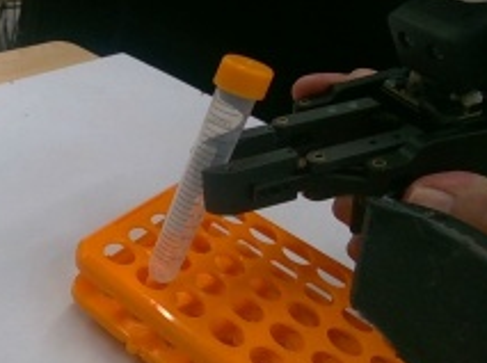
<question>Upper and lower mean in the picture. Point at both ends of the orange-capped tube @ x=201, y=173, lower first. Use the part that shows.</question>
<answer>x=155, y=281 and x=249, y=58</answer>
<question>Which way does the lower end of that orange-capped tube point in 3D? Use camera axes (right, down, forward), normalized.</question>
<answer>x=-0.38, y=0.86, z=0.33</answer>
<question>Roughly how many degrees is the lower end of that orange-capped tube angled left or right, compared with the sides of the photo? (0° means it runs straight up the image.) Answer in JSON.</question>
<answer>{"direction": "left", "degrees": 23}</answer>
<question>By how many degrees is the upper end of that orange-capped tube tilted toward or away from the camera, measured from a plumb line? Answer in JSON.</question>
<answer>{"direction": "away", "degrees": 9}</answer>
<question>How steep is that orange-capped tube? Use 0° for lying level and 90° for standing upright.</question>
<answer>81°</answer>
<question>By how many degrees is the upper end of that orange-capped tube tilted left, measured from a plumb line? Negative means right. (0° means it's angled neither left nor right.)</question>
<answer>-1</answer>
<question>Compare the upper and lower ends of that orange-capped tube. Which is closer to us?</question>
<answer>upper</answer>
